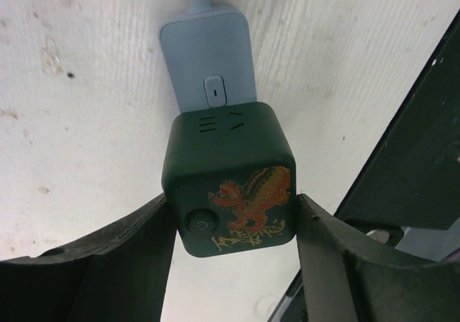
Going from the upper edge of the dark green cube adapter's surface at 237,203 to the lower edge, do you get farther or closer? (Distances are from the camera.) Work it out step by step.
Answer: Normal (right, down, forward): (0.05, 0.47, -0.88)
Result: Farther
